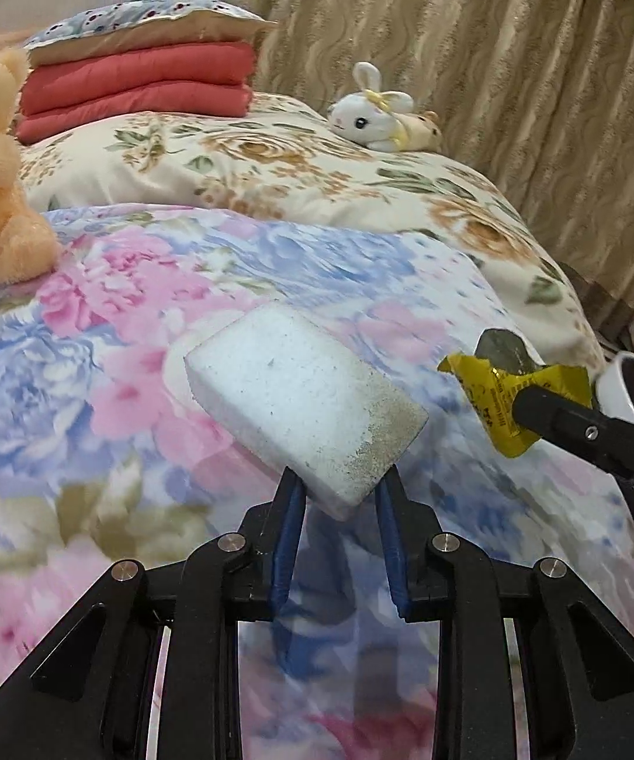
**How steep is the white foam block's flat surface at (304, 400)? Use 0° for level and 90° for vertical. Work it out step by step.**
Normal (right, down, forward): (0.13, -0.55, -0.82)
Up: (0.19, -0.67, -0.72)
Result: 10°.

